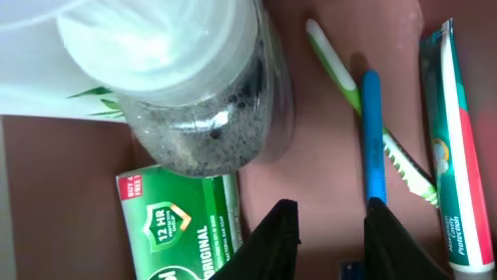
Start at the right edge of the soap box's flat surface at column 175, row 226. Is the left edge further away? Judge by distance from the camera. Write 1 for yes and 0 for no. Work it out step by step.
Normal (right, down, forward): [-0.17, -0.10, -0.98]
Result: 1
